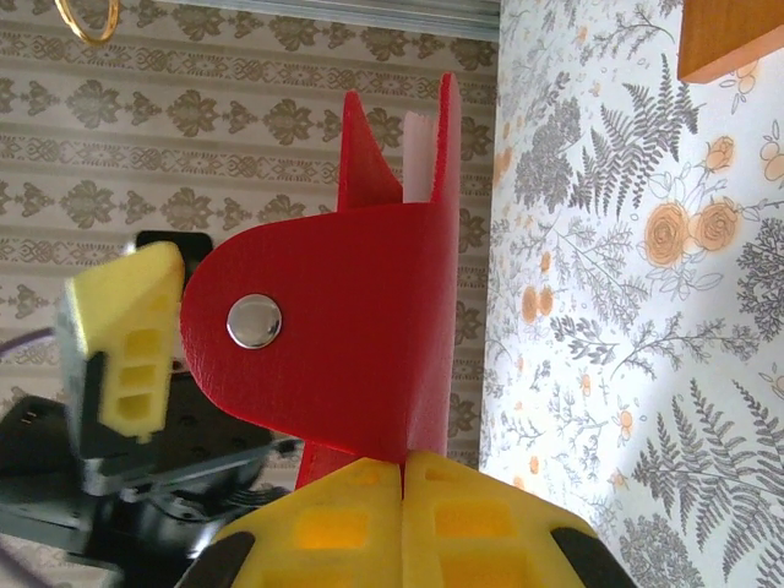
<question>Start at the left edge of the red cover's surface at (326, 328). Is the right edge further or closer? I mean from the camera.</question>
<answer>Closer.</answer>
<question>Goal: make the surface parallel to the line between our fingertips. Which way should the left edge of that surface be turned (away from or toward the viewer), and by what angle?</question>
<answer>Turn it 4° toward the viewer.</answer>
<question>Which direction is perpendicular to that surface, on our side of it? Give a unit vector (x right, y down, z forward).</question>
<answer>[-0.08, -0.09, -0.99]</answer>
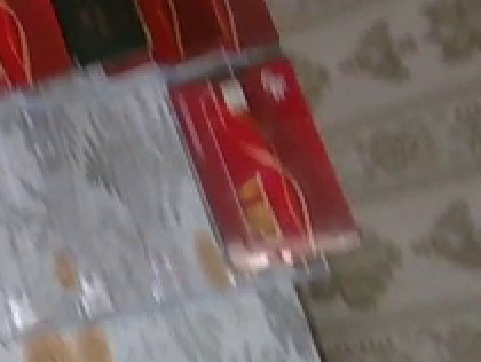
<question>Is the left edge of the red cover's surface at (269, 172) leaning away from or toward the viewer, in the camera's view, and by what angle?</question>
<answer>19° toward the viewer.</answer>
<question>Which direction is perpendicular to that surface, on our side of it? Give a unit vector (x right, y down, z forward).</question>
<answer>[0.29, -0.17, -0.94]</answer>
